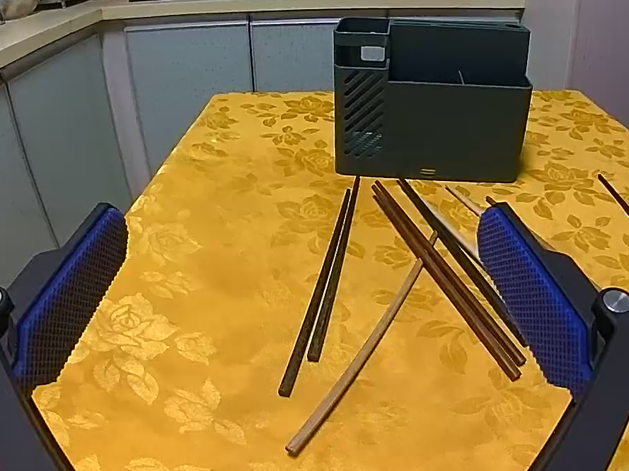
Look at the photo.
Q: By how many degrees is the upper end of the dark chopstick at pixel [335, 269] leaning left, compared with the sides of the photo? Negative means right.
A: -13
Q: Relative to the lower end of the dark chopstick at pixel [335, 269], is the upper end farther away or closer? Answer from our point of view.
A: Farther away.
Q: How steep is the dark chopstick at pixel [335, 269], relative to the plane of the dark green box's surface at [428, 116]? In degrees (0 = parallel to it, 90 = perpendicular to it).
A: 87°.
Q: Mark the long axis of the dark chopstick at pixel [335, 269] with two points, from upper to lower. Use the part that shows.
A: [356, 176] and [312, 362]
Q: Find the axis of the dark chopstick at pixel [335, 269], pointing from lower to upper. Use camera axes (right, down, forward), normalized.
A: (0.19, -0.62, 0.76)
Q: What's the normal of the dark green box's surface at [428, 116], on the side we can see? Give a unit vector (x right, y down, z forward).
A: (-0.23, 0.63, -0.74)
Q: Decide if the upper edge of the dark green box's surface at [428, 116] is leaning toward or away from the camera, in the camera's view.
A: Toward.
